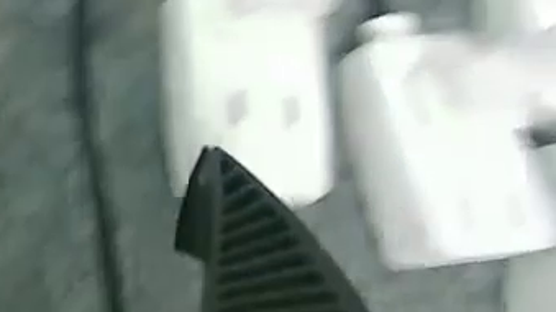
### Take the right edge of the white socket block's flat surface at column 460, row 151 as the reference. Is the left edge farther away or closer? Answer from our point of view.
closer

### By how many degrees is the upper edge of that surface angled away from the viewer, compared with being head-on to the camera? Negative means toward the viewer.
11

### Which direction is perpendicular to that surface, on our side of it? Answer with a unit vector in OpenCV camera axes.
x=0.39, y=-0.15, z=-0.91

